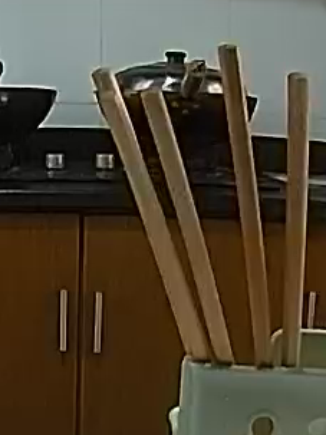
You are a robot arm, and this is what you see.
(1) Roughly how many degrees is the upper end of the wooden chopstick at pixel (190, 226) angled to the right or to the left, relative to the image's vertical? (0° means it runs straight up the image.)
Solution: Left by 15°
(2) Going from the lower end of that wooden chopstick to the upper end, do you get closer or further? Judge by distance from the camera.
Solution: Closer
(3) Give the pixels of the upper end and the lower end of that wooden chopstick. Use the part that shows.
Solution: (151, 89) and (225, 364)
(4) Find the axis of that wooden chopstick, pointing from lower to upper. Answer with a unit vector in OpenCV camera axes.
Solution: x=-0.23, y=-0.85, z=-0.47
